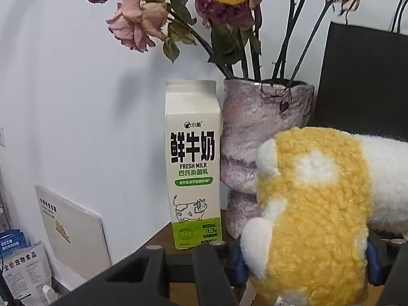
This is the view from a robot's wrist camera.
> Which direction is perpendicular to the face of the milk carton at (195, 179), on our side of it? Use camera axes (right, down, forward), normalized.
[0.13, 0.29, -0.95]
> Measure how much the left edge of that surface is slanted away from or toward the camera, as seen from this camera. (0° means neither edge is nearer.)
Toward by 7°
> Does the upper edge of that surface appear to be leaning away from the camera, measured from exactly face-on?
No
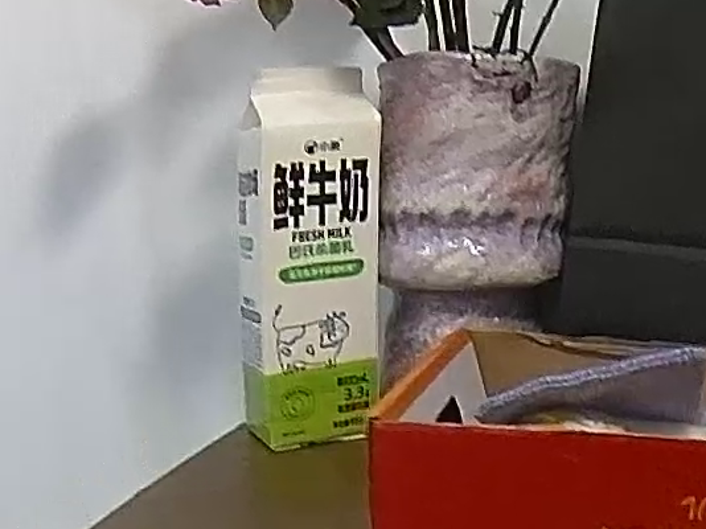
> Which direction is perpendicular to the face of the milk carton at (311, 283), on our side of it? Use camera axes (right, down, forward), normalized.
[0.30, 0.07, -0.95]
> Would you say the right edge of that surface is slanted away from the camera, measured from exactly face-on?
Yes
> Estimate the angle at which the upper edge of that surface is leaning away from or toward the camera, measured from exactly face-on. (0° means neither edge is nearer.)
Toward by 5°
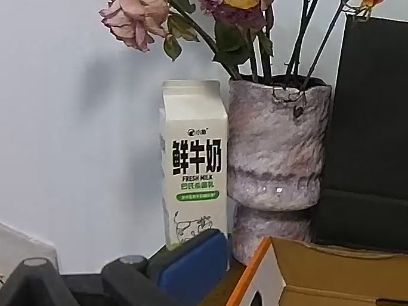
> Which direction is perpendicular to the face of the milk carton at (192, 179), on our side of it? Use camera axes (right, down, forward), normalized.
[0.18, 0.27, -0.95]
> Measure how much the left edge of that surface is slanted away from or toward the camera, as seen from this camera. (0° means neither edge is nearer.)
Toward by 10°
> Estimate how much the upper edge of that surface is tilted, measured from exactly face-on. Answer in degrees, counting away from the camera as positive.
-19
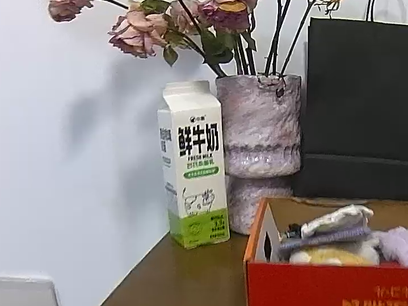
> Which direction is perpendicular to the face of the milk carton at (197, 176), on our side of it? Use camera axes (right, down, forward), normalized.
[0.35, 0.11, -0.93]
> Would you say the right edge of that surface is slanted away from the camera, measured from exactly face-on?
Yes
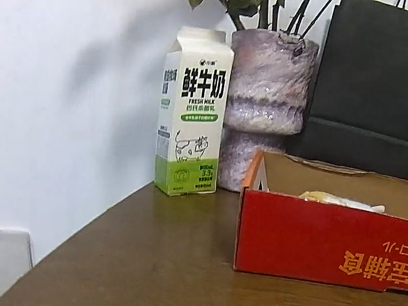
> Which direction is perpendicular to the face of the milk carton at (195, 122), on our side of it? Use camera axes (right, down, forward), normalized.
[0.38, 0.17, -0.91]
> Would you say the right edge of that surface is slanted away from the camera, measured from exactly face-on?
Yes
